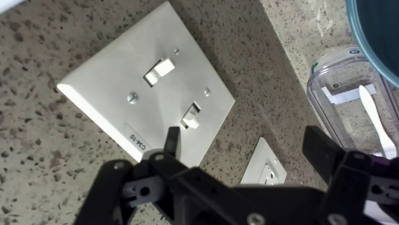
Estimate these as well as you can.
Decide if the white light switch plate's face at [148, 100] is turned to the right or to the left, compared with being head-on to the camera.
Right
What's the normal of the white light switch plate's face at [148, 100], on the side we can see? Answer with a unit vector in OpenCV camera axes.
[0.69, -0.13, -0.71]
